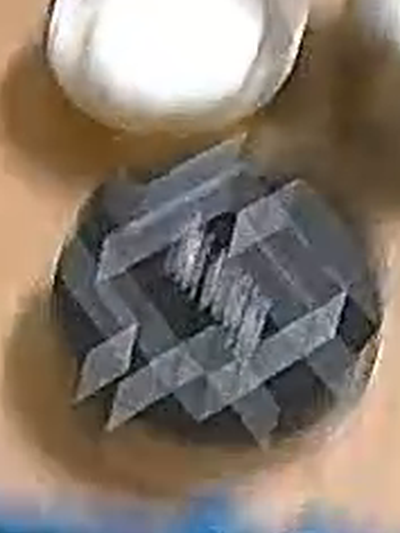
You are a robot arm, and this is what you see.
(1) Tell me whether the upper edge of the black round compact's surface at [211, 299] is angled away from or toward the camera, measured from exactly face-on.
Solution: Away
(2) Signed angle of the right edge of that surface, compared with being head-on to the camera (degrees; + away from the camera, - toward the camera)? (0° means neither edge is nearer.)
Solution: 3
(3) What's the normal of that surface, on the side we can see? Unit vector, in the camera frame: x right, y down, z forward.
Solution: (0.04, -0.50, -0.87)
